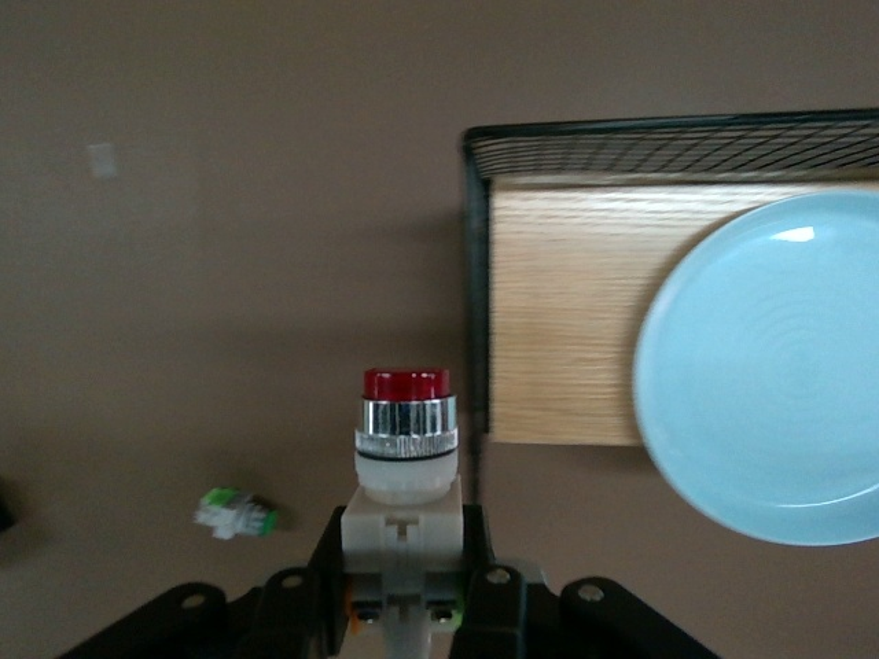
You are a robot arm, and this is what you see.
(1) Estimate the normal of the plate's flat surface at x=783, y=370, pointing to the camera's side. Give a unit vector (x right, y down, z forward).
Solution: (-0.08, 0.16, -0.98)
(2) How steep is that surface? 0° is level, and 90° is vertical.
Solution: 2°
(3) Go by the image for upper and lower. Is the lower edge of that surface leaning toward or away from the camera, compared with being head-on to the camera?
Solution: Away
